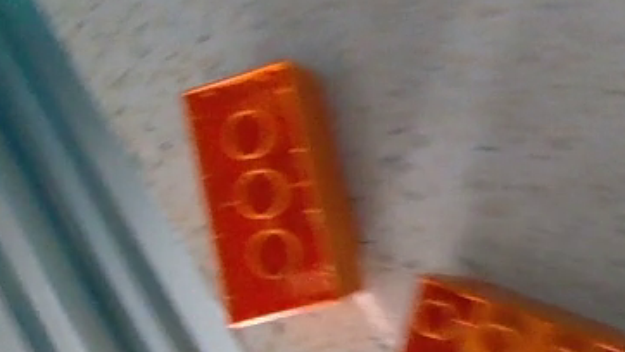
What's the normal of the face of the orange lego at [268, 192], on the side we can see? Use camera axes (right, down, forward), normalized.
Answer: (-0.39, -0.06, -0.92)
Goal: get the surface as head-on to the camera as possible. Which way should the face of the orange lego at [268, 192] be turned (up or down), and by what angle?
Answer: turn it 2° down
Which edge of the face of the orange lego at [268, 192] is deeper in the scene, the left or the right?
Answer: the left edge
